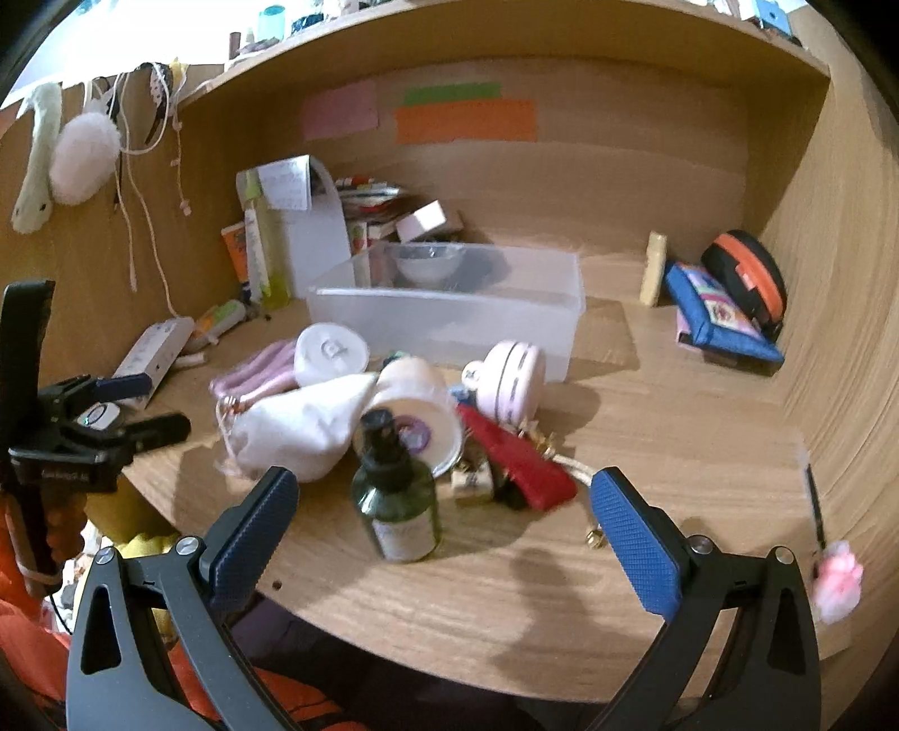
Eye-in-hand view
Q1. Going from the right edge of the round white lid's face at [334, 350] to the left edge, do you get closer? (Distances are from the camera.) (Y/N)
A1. Y

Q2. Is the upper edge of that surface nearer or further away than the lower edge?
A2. further away

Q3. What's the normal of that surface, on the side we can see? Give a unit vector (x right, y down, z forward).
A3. (0.36, -0.64, -0.68)

